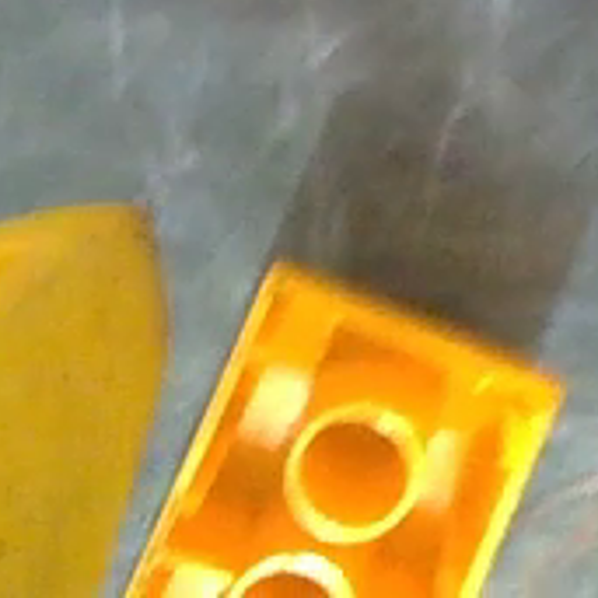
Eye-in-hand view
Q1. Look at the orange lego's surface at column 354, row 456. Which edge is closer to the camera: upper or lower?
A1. Upper.

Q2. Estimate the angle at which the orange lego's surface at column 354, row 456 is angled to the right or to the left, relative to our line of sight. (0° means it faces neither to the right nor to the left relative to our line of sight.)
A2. 12° left.

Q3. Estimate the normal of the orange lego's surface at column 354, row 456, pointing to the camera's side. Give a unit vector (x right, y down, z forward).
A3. [-0.23, 0.23, -0.95]

